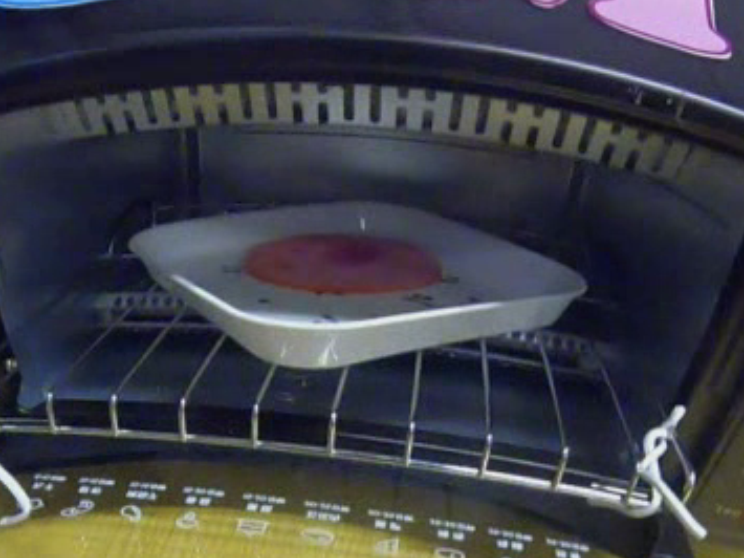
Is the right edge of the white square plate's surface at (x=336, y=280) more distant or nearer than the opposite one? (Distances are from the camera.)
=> more distant
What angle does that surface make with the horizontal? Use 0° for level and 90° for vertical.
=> 2°
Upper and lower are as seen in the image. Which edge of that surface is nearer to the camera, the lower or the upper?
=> lower
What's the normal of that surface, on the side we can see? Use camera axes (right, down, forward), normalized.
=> [0.12, -0.90, -0.41]
